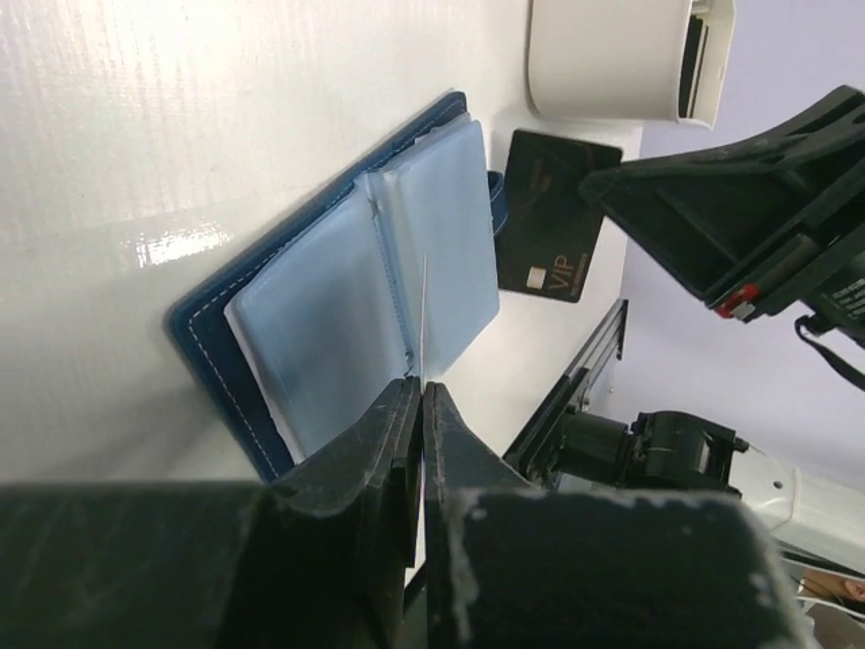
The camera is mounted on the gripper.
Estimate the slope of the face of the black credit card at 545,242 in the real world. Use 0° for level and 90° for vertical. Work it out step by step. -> Normal (right, down, forward): [-0.20, 0.43, -0.88]
Up: [0.86, 0.21, -0.46]
Result: 71°.
